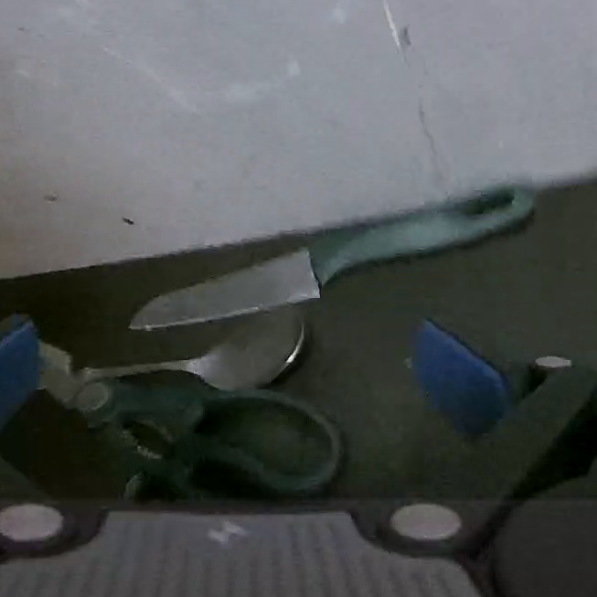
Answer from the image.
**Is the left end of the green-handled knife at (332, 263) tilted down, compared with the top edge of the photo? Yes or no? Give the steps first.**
Ends: left (129, 324); right (532, 193)
Result: Yes.

